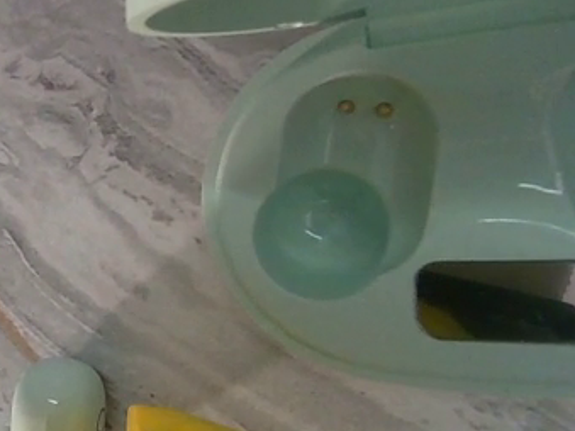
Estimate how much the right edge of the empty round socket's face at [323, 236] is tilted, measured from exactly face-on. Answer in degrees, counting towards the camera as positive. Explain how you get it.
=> Normal (right, down, forward): x=-0.14, y=0.10, z=-0.98
Result: 6
